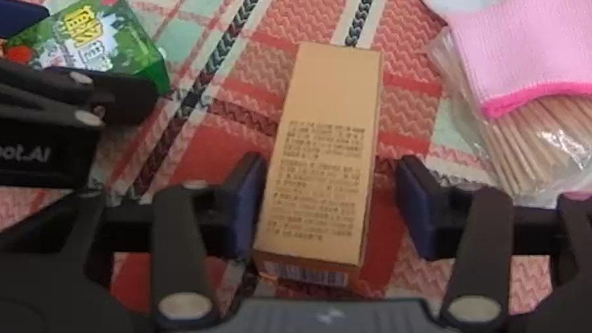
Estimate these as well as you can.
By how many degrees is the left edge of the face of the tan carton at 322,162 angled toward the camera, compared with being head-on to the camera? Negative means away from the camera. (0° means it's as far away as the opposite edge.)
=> -2
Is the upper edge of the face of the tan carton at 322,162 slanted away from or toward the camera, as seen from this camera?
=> away from the camera
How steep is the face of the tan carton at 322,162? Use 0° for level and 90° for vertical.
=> 2°
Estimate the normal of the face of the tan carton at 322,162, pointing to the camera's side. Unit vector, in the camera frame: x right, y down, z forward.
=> x=-0.07, y=-0.49, z=-0.87
